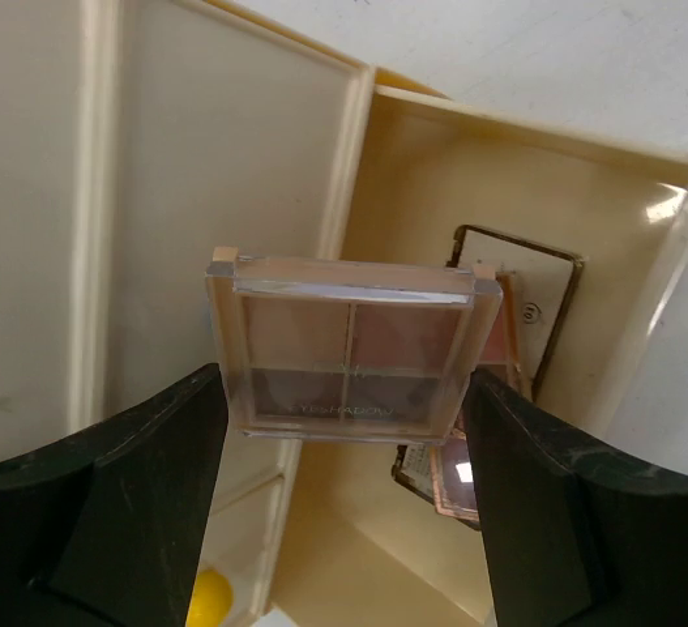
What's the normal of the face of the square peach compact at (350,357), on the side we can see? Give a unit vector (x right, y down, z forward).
(-0.01, 0.63, -0.78)
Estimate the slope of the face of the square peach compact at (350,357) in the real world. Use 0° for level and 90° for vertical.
46 deg
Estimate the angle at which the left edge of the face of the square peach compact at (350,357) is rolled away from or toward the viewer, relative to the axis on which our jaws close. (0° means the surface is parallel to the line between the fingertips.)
2 deg toward
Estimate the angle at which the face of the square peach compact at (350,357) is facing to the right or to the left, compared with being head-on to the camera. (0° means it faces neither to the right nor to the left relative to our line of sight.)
0 deg
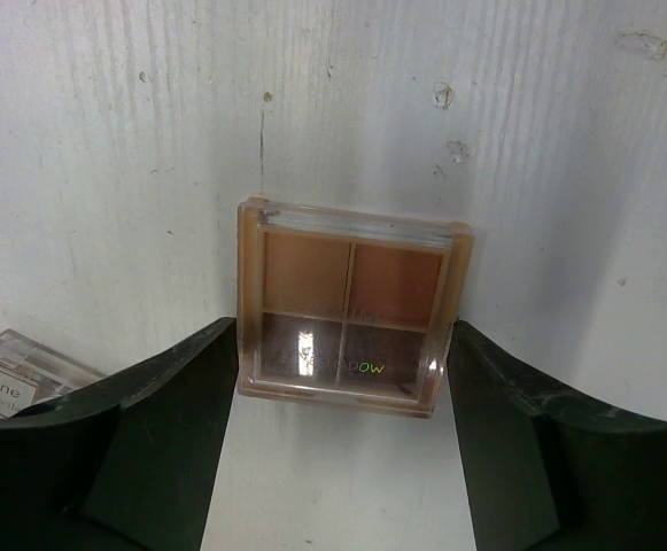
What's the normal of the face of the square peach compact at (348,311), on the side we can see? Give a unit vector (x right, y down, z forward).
(-0.05, 0.38, -0.92)
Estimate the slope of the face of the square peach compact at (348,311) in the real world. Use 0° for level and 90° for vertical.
3 deg
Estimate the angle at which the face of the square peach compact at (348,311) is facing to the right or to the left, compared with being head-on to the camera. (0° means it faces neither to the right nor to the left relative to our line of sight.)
1 deg left
